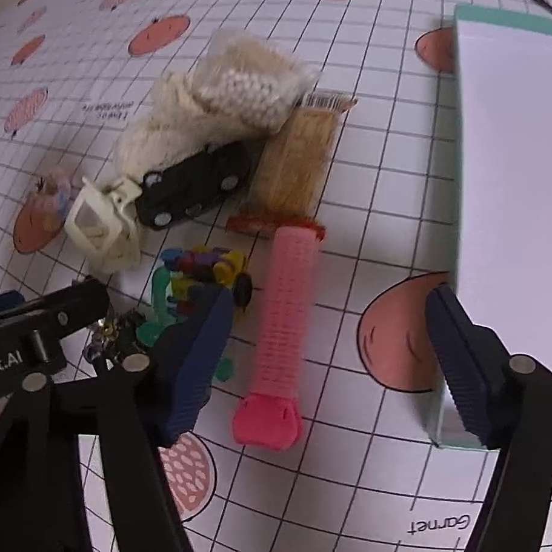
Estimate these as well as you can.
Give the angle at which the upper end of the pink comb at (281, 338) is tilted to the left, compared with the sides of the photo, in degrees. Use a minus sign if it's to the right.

-8

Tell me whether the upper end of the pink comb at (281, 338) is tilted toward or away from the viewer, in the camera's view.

away

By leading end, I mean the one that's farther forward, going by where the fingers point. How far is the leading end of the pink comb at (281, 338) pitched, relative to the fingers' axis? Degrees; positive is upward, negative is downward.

42

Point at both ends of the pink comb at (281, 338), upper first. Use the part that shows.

(298, 226) and (267, 449)

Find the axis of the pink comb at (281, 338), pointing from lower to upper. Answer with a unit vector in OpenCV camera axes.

x=0.16, y=-0.93, z=0.32

